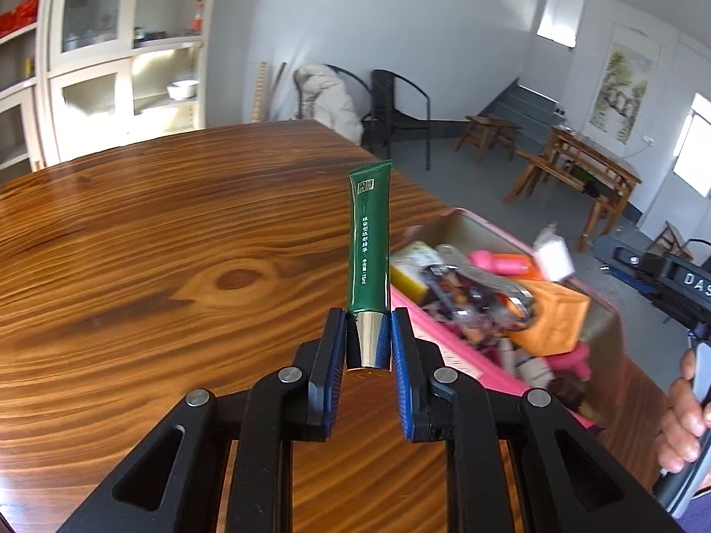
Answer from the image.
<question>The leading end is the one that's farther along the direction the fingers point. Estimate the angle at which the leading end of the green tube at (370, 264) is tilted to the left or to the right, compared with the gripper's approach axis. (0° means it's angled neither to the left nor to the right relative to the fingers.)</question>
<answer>1 degree right</answer>
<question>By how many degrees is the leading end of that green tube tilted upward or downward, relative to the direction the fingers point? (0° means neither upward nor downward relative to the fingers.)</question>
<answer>37 degrees up</answer>
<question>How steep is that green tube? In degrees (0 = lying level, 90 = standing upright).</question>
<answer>15 degrees</answer>
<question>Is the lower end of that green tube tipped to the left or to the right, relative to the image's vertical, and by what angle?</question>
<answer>1 degree left</answer>
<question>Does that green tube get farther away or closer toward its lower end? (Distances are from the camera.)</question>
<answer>Closer</answer>
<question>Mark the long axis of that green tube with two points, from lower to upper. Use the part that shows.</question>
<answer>(368, 369) and (371, 160)</answer>
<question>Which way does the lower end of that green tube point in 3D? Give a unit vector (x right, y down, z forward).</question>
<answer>[-0.04, 0.84, -0.54]</answer>
